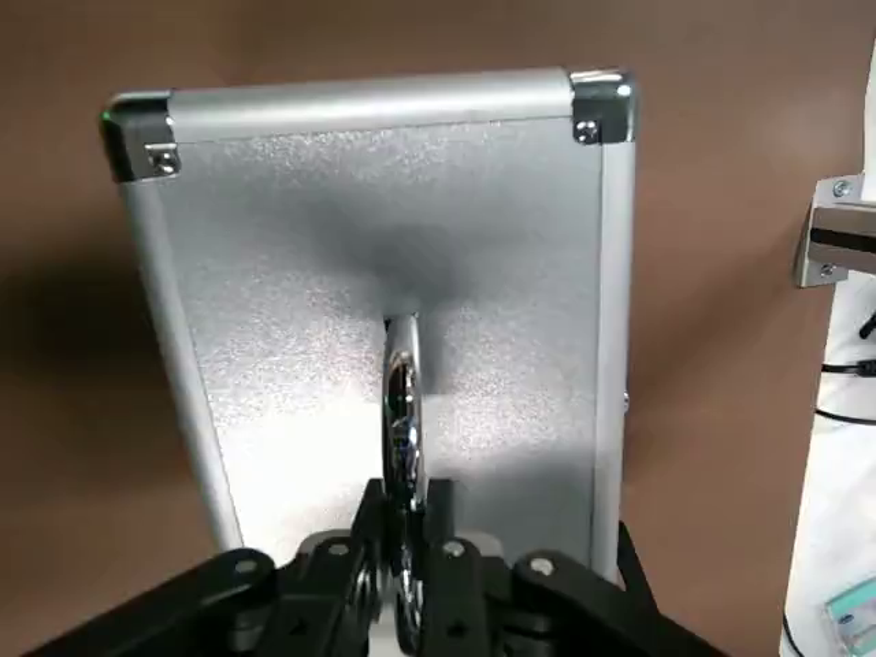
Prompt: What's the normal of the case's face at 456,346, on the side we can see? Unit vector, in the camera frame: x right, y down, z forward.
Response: x=0.10, y=0.28, z=-0.95

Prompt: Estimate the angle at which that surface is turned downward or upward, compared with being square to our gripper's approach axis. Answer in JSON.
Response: {"direction": "down", "degrees": 10}

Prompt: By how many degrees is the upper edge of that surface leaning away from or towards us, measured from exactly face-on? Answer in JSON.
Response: {"direction": "towards", "degrees": 18}

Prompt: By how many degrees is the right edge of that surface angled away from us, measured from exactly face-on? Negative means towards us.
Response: 8

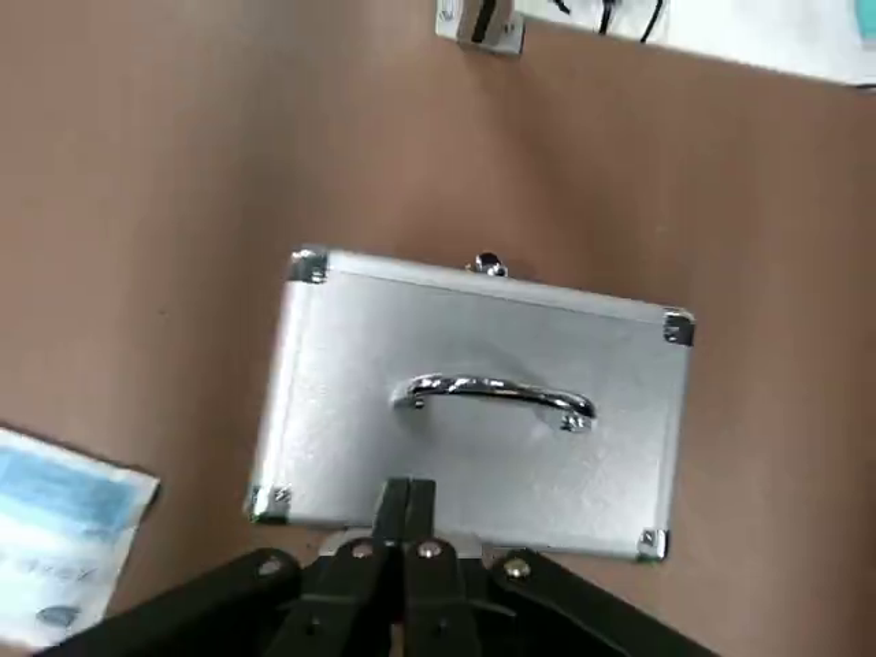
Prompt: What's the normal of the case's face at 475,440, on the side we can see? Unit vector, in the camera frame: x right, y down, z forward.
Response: x=0.10, y=-0.07, z=-0.99

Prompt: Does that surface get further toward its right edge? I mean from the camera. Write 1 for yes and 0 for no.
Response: 1

